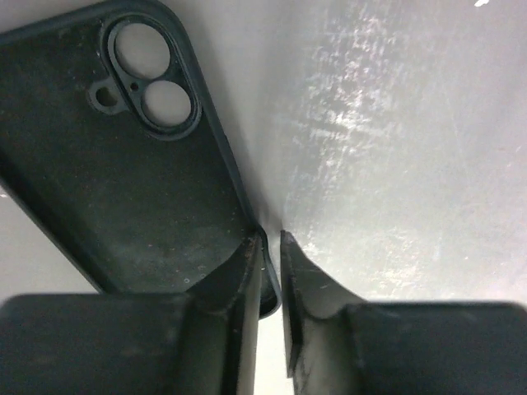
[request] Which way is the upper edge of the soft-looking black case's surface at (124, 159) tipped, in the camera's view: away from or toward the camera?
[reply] toward
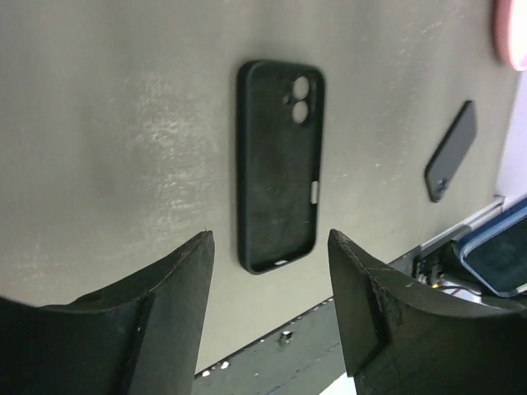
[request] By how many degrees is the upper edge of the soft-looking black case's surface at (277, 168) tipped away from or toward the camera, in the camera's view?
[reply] 12 degrees toward
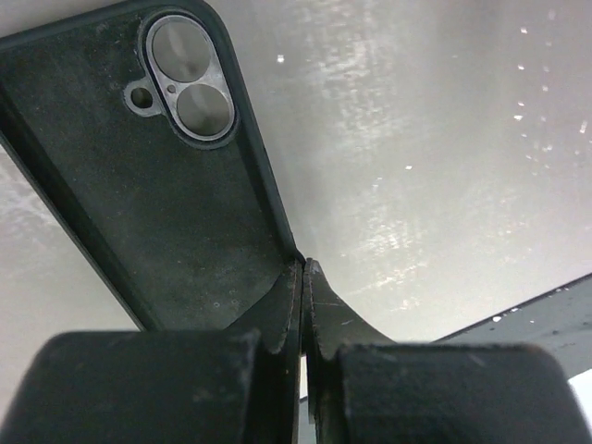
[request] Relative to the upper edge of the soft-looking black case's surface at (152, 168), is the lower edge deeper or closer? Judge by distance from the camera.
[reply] deeper
